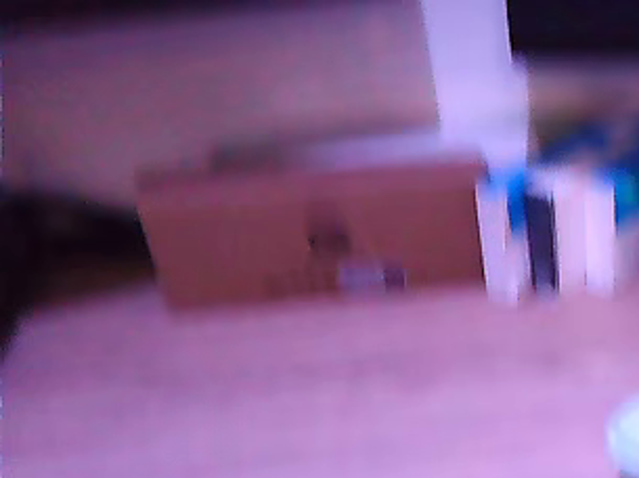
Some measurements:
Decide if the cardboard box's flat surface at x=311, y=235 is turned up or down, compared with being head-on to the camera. down
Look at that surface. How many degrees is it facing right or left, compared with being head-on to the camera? 3° left
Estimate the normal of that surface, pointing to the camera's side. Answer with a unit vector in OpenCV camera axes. [-0.04, 0.41, -0.91]
